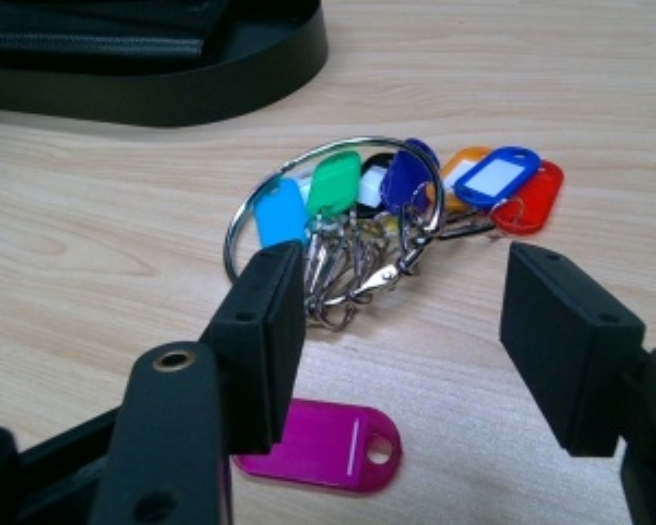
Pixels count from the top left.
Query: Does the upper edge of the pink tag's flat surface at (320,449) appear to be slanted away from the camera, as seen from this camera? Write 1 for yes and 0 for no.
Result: 1
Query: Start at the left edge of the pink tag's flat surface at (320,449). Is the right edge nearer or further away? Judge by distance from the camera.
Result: Nearer
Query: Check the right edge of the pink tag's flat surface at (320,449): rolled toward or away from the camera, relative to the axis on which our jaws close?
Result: Toward
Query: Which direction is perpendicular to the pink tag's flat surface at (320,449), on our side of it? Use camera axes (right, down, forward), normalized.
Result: x=-0.22, y=-0.49, z=-0.84
